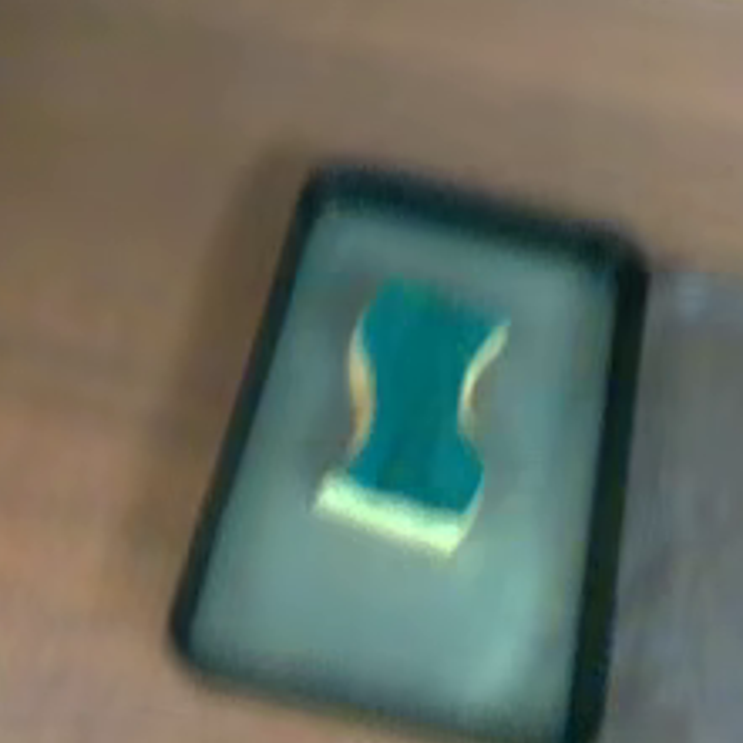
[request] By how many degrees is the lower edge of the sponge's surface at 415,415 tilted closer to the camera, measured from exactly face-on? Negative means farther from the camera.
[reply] 22
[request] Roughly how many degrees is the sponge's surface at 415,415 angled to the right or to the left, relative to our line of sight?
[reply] 8 deg to the right.
